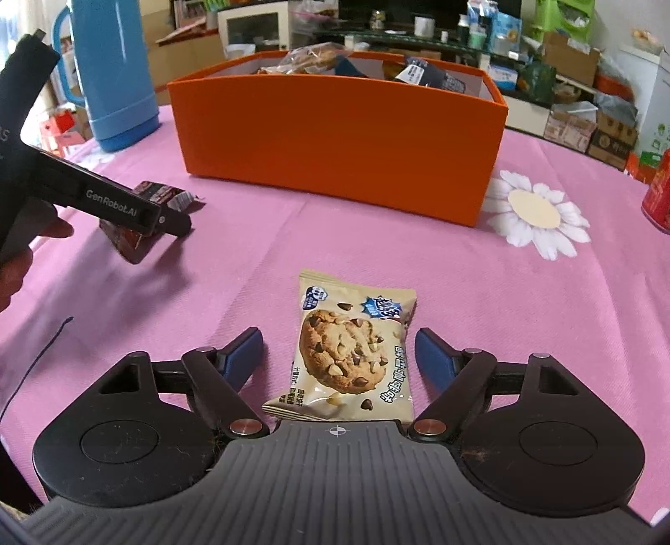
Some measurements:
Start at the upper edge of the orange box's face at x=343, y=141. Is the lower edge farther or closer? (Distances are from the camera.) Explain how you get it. Normal (right, down, forward): [-0.33, 0.70, -0.63]
Result: Farther.
